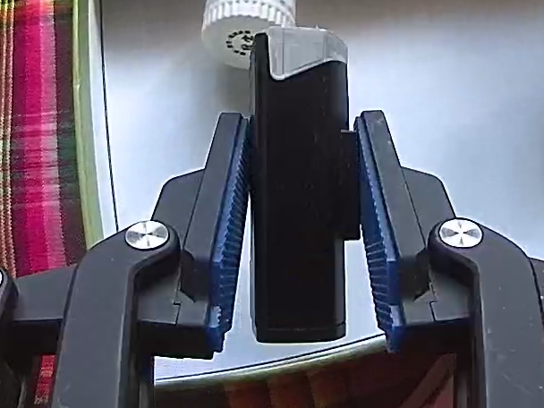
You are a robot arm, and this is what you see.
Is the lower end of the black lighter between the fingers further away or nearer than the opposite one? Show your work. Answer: Ends: lower (301,343); upper (298,28)
Axis, upper to lower (right, down, forward): (-0.01, 0.98, -0.19)
Result: Nearer.
